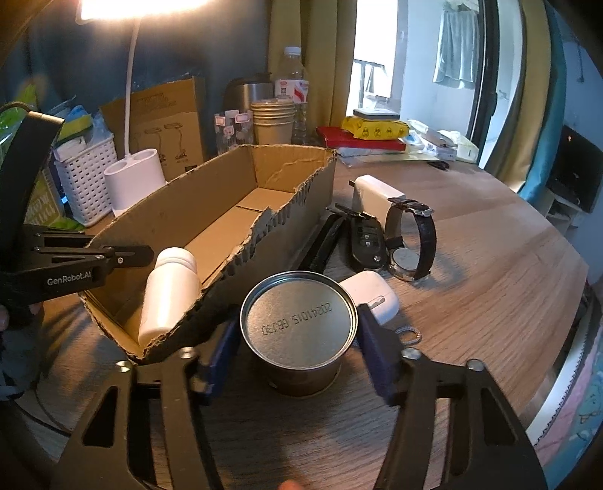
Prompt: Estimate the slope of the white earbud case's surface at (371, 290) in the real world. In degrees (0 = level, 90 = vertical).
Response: 6 degrees

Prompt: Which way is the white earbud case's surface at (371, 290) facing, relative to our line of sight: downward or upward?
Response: Up

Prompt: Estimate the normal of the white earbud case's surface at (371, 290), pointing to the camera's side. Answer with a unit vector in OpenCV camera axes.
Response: (-0.09, -0.77, -0.63)

